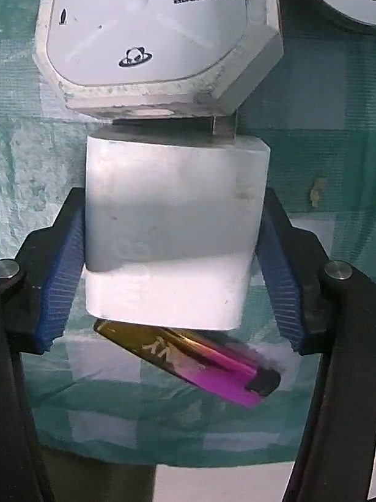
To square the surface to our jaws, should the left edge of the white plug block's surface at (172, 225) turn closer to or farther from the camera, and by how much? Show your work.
Normal (right, down, forward): (-0.05, 0.43, -0.90)
Line between the fingertips: (1.00, -0.01, 0.05)
Result: turn it 5 degrees closer to the camera
